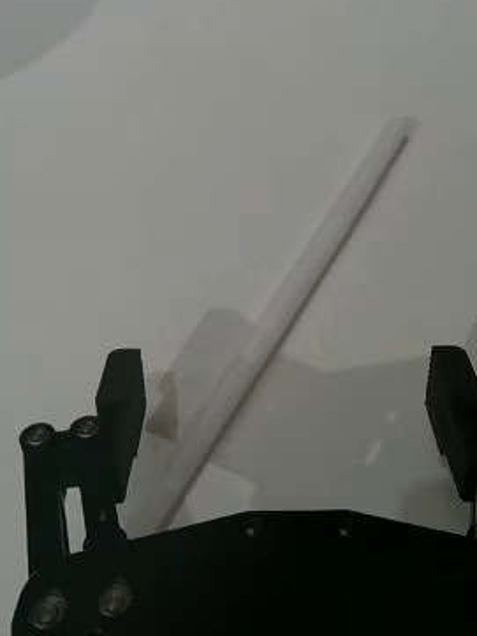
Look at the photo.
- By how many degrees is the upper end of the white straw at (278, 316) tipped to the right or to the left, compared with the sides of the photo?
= right by 33 degrees
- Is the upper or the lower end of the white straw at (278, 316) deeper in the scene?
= upper
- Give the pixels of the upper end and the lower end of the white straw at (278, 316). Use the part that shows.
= (407, 116) and (141, 528)
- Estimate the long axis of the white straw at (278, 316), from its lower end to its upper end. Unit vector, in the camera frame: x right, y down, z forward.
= [0.53, -0.77, 0.34]
